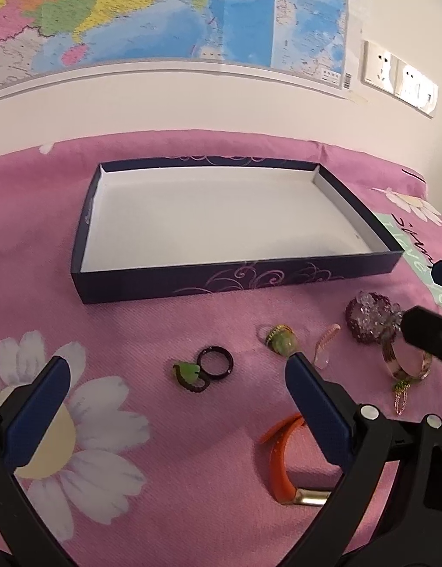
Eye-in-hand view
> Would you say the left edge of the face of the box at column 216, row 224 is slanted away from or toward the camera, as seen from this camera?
toward the camera
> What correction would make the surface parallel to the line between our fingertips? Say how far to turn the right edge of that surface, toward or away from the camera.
0°
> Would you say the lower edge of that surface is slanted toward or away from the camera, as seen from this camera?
toward the camera
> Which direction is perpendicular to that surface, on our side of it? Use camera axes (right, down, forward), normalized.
x=0.14, y=-0.65, z=-0.75
